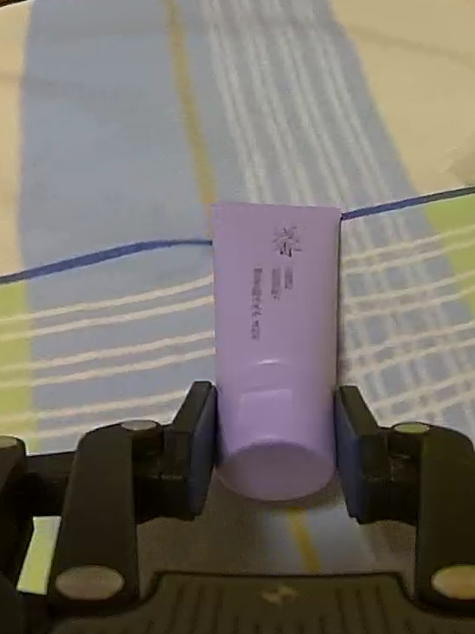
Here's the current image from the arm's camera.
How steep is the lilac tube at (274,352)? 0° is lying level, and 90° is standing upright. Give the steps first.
Ends: upper (276,204); lower (273,500)
Axis, lower to upper (right, down, forward): (0.05, -0.76, 0.65)
Up: (-0.01, -0.43, -0.90)
Result: 15 degrees
